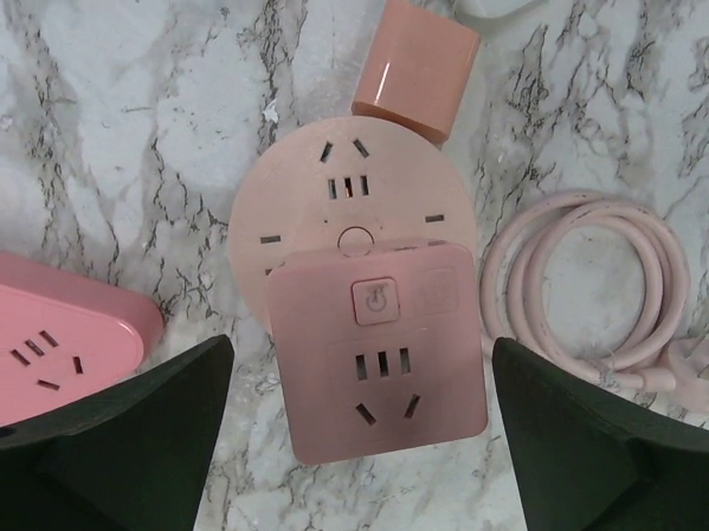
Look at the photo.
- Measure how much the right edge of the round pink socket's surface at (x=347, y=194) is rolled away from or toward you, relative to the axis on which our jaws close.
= 6° away
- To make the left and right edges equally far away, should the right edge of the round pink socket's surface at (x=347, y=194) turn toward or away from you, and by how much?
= turn it 2° toward me
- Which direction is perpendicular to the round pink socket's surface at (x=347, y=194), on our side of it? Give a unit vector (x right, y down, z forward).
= [0.05, 0.09, -0.99]
